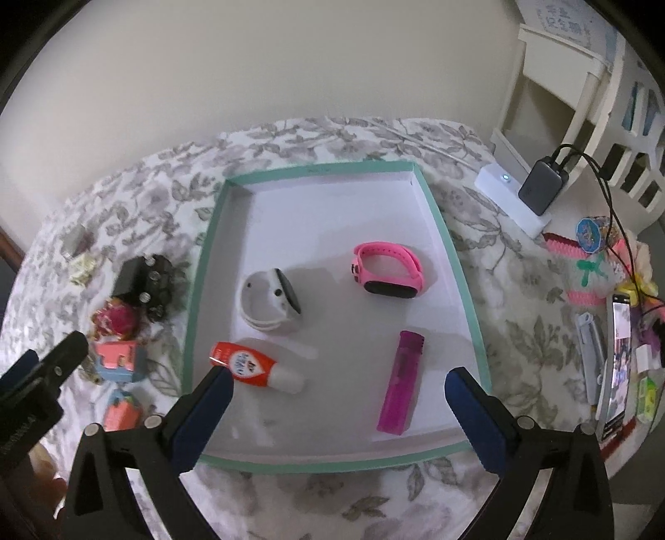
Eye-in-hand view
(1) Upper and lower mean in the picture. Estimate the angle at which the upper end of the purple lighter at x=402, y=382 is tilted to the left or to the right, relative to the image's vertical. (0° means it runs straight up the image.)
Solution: 14° to the right.
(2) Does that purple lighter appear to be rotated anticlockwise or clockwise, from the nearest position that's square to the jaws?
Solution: Clockwise.
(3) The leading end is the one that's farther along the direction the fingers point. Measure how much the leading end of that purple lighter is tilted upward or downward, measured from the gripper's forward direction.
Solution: 51° upward.
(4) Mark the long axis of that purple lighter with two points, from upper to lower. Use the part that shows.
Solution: x=413, y=331 and x=388, y=433
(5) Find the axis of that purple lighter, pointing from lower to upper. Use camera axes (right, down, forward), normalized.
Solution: [0.29, -0.84, 0.46]
